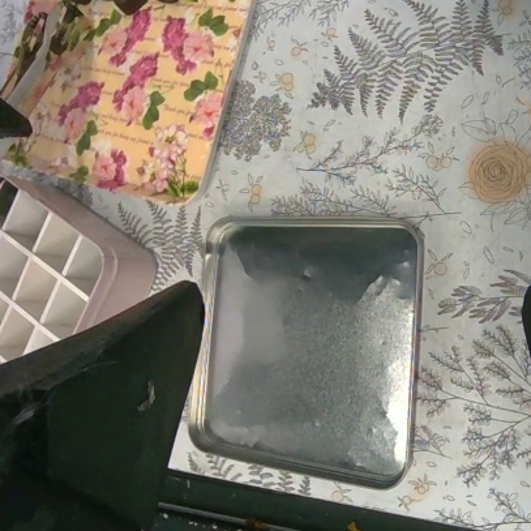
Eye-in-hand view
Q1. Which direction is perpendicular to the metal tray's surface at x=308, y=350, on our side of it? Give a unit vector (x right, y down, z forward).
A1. (-0.55, -0.08, -0.83)

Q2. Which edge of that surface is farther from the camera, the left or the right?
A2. Left.

